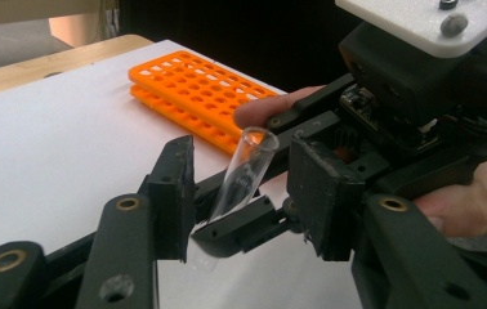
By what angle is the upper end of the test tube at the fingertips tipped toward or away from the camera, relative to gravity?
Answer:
4 deg away
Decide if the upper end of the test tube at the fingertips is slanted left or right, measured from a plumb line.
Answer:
right
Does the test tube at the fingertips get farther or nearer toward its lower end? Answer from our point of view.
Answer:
farther
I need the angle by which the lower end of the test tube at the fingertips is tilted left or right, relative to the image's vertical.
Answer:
31 deg left
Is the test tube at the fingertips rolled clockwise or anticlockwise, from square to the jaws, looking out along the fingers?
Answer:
clockwise
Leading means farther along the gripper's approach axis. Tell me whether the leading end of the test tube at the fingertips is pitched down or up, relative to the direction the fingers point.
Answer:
down
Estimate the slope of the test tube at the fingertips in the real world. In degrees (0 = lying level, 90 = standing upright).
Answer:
80 deg
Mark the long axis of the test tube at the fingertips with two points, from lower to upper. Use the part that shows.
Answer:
[213, 224] and [270, 132]
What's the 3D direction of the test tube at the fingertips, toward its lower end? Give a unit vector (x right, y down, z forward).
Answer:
x=-0.40, y=0.71, z=0.57
